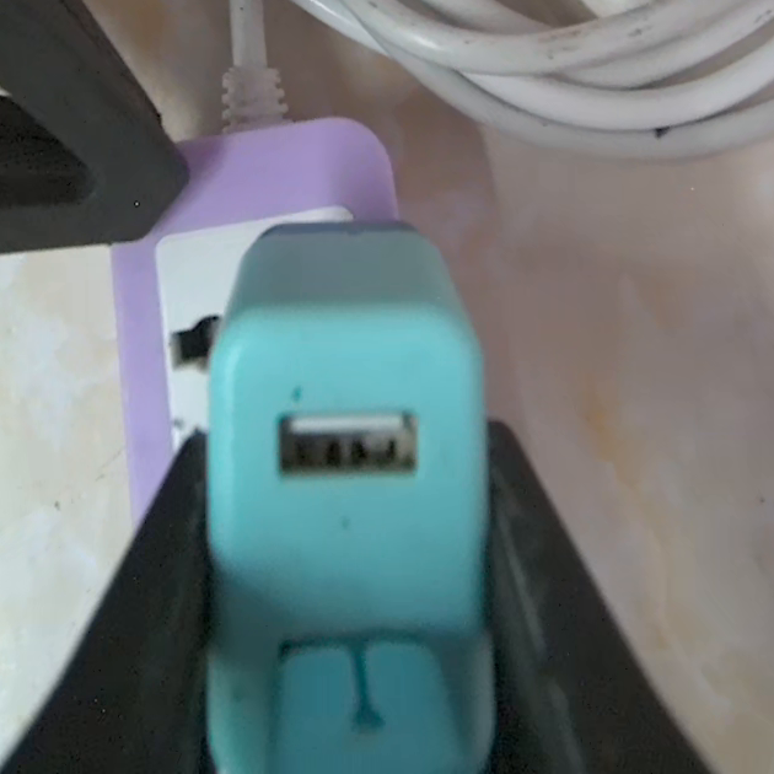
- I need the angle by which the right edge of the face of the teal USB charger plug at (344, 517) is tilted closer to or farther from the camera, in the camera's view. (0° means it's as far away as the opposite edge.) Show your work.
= Normal (right, down, forward): (0.08, 0.33, -0.94)
Result: farther by 2 degrees
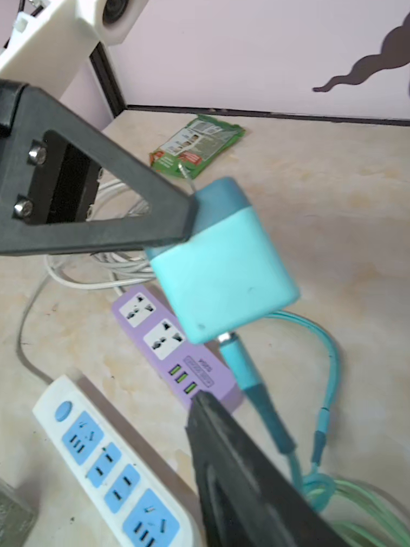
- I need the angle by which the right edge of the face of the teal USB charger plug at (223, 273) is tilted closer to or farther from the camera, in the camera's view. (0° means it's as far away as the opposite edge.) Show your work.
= Normal (right, down, forward): (-0.08, 0.06, -0.99)
Result: closer by 2 degrees
